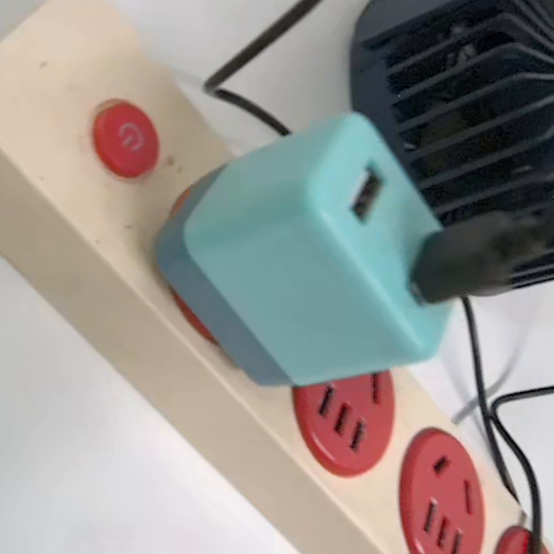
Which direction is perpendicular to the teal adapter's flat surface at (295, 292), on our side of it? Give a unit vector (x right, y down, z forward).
[-0.40, 0.64, -0.66]
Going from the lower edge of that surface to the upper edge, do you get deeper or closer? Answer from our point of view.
closer
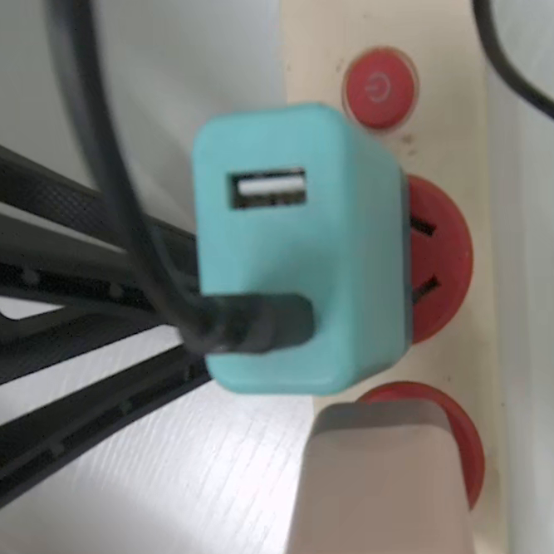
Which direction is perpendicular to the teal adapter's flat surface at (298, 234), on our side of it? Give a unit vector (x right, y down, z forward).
[-0.27, -0.04, -0.96]
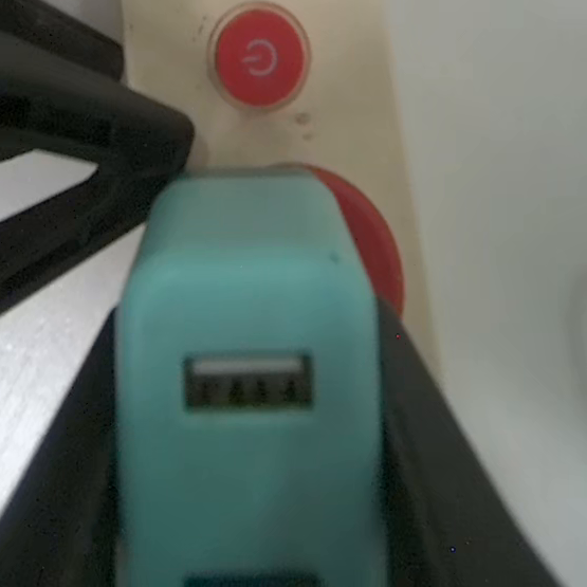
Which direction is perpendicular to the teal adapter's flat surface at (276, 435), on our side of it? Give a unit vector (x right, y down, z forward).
[0.09, 0.27, -0.96]
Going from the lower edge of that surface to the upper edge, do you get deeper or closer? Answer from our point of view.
closer
